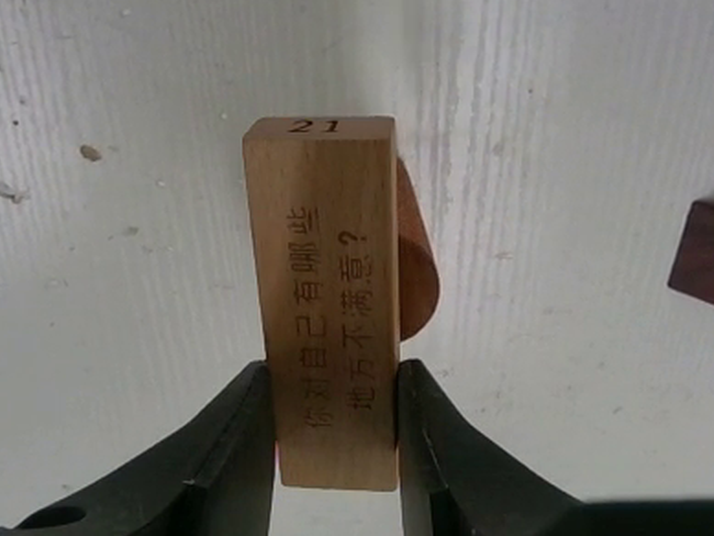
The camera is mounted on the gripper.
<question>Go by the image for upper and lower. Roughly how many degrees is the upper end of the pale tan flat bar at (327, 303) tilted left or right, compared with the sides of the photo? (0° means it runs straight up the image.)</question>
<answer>4° left</answer>
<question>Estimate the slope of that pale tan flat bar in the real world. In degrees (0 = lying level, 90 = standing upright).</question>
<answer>4°</answer>
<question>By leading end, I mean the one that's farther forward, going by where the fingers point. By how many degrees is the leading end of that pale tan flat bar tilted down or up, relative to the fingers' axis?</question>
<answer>64° up</answer>
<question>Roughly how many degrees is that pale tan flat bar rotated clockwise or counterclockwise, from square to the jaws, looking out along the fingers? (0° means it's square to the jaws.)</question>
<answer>2° counterclockwise</answer>
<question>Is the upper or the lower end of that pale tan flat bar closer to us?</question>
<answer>upper</answer>
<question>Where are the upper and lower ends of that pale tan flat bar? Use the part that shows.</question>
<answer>(314, 115) and (341, 494)</answer>
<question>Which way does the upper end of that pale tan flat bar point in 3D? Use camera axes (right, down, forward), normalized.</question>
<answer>[-0.05, -0.92, -0.39]</answer>
